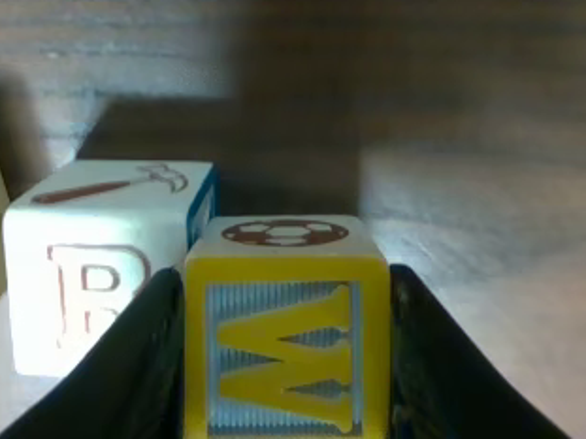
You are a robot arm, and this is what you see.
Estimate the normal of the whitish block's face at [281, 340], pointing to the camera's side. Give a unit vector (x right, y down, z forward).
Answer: [0.05, 0.06, -1.00]
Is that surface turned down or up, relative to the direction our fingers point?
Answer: up
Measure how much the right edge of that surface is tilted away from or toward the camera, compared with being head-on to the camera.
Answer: away by 2°
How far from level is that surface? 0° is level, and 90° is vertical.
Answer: 19°
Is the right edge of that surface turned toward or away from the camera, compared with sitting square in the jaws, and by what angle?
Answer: away by 1°
